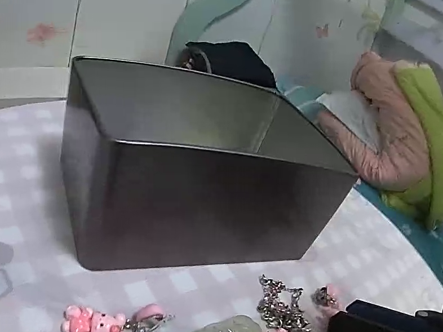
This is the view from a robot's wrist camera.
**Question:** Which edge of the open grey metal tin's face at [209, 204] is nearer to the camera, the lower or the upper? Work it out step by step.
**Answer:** Normal (right, down, forward): x=0.41, y=0.60, z=-0.69
Result: the upper edge

